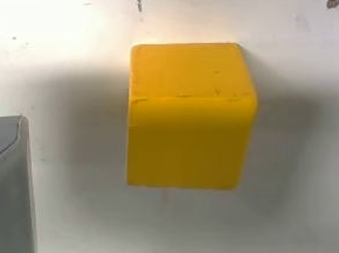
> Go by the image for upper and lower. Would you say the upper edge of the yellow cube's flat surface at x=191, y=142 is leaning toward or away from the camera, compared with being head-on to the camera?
toward the camera
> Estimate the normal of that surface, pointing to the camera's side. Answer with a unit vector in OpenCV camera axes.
x=0.05, y=0.56, z=-0.83
